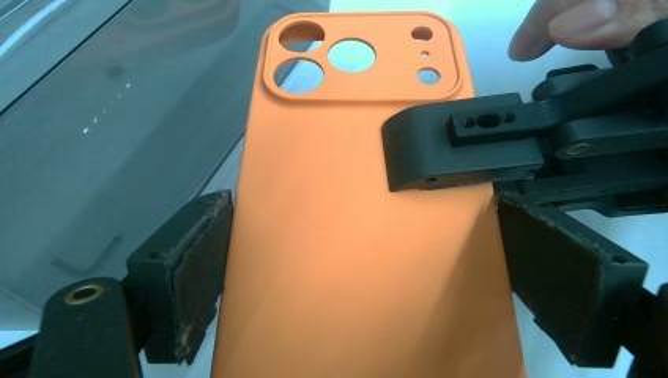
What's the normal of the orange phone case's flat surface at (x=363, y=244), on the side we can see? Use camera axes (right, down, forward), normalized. (-0.06, -0.31, -0.95)
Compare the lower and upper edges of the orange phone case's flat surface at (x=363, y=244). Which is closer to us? lower
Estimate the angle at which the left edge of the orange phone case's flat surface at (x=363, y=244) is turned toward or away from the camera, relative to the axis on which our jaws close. 4° away
